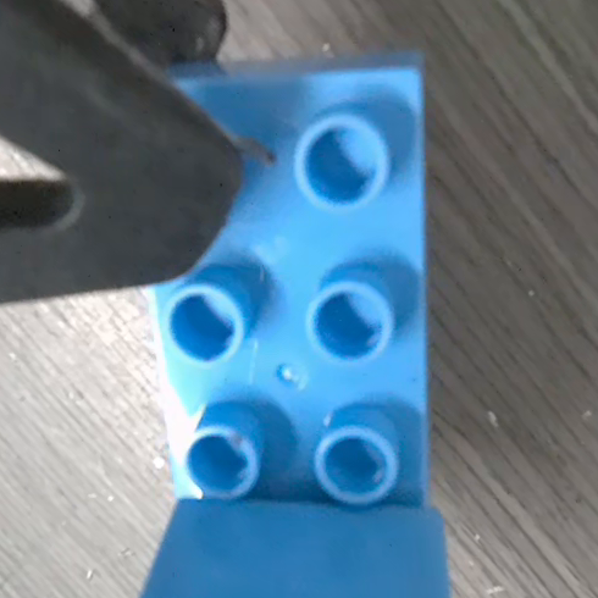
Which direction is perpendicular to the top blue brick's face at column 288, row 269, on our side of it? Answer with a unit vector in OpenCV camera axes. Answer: [-0.12, 0.27, -0.95]
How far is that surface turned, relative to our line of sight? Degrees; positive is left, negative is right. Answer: 8
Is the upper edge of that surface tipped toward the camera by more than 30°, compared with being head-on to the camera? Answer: no
